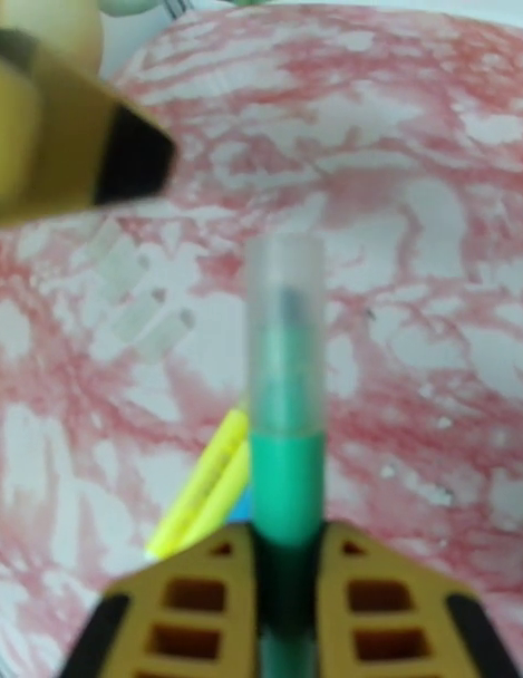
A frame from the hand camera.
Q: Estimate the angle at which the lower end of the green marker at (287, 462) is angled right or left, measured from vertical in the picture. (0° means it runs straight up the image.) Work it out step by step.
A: Ends: lower (287, 677); upper (289, 236)
Result: 0 degrees
